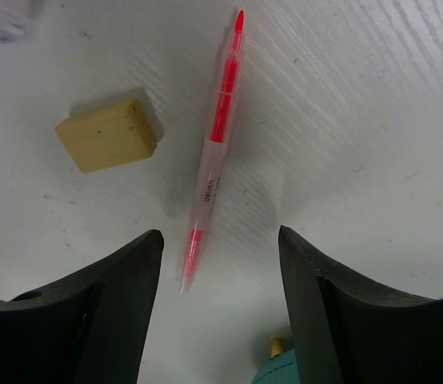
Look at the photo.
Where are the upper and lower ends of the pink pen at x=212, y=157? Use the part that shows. x=243, y=11 and x=185, y=292
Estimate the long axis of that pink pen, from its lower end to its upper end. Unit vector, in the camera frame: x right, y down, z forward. (0.19, -0.77, -0.61)
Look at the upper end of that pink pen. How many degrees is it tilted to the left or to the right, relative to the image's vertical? 12 degrees right
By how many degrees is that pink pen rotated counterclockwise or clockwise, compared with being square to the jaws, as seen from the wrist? 13 degrees CW
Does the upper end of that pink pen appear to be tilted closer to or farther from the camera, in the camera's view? closer
